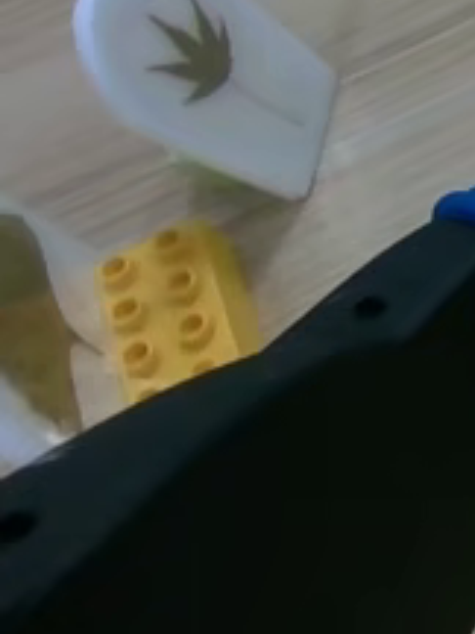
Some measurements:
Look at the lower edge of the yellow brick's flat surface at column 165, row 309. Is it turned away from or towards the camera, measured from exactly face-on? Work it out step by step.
Normal (right, down, forward): (-0.47, -0.39, -0.79)
Result: Towards.
